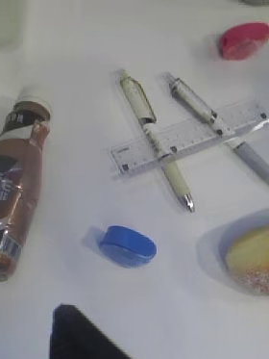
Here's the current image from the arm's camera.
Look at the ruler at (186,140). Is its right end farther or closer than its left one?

Farther

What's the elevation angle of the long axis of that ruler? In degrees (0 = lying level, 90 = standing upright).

1 degree

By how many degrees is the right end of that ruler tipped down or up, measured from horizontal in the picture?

Up by 23 degrees

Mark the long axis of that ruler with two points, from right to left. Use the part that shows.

(266,106) and (117,170)

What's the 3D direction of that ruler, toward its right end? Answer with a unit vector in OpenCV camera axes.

(0.77, -0.35, 0.53)

